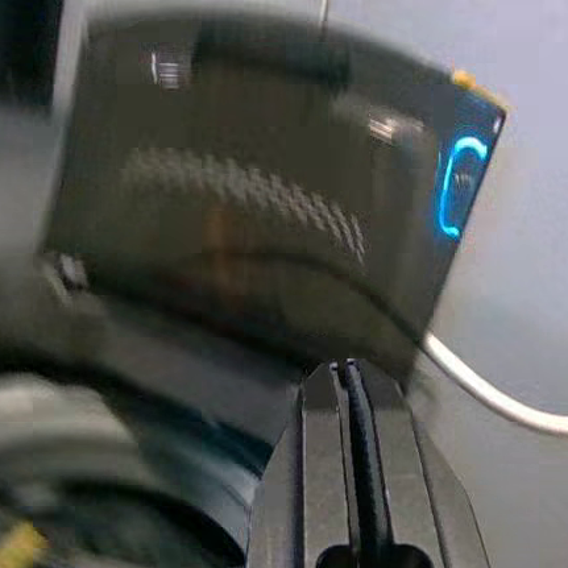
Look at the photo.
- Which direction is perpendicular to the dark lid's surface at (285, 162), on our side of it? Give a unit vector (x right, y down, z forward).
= x=-0.34, y=0.12, z=-0.93
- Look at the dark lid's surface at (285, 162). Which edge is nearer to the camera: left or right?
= Right.
